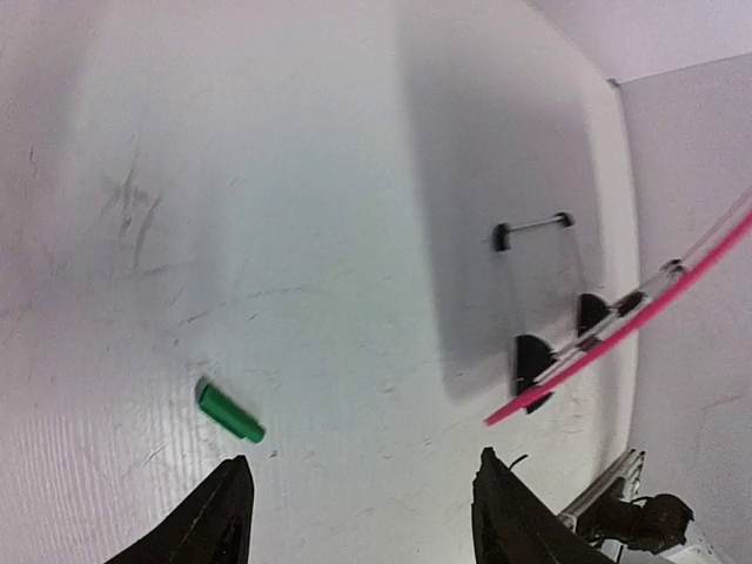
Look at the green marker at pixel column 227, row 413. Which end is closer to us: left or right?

Left

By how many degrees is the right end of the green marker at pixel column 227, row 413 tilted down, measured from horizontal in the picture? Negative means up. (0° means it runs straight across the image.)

38

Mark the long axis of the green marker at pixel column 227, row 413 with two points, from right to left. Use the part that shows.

column 261, row 439 and column 194, row 386

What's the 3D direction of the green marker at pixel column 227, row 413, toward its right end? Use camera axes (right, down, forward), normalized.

(0.59, 0.70, 0.41)

